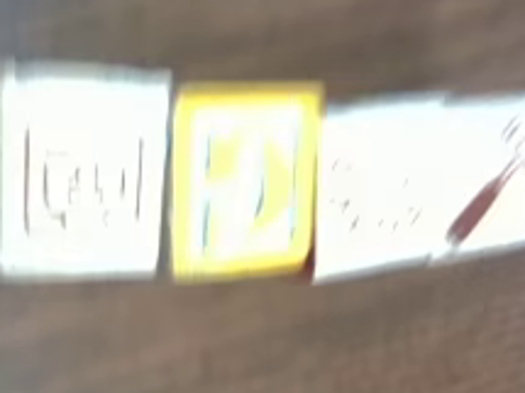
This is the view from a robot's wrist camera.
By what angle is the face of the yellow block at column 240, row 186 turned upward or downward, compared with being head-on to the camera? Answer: Down by 3 degrees
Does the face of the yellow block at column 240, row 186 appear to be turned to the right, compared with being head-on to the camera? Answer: Yes
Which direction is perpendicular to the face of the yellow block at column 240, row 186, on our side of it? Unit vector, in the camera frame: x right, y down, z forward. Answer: [0.63, 0.05, -0.78]
